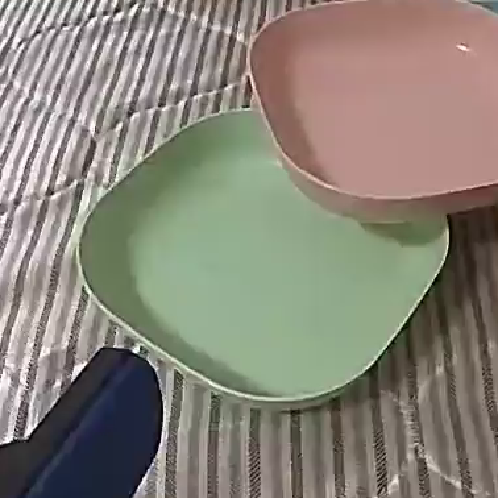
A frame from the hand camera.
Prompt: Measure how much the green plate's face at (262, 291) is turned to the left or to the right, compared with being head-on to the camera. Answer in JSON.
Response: {"direction": "left", "degrees": 4}

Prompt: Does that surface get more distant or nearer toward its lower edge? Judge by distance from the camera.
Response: nearer

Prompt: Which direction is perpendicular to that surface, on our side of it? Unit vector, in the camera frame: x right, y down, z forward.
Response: x=-0.07, y=-0.61, z=-0.79

